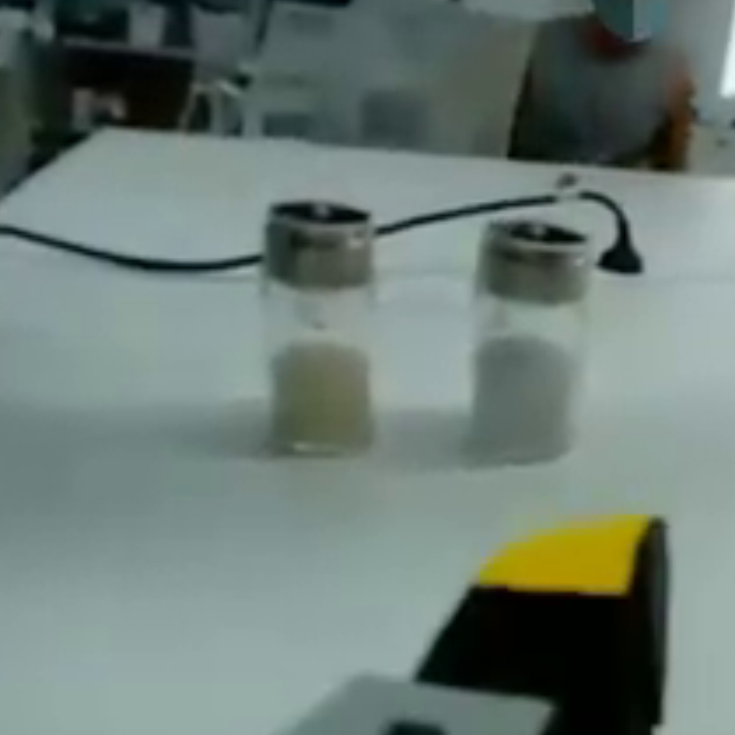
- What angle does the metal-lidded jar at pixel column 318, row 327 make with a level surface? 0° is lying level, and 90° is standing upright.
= 88 degrees
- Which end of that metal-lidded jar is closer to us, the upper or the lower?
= Upper
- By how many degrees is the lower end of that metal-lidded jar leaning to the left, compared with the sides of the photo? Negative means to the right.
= 0
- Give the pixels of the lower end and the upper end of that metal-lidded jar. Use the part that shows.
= column 322, row 453 and column 323, row 201
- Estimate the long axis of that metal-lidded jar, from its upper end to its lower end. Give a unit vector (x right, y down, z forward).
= (-0.03, 0.90, 0.44)
